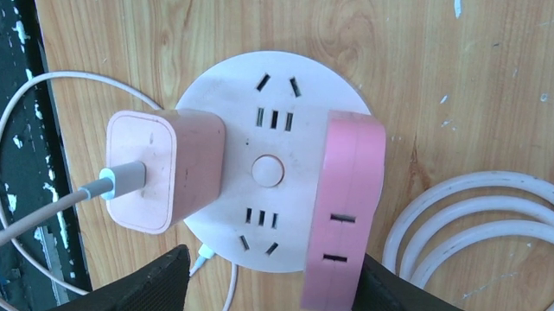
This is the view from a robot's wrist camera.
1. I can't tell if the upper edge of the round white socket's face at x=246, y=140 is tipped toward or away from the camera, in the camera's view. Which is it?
toward the camera
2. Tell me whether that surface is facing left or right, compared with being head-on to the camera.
left
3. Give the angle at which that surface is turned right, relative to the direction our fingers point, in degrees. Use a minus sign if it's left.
-14
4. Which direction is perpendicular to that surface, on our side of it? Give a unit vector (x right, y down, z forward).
x=-0.22, y=0.17, z=-0.96
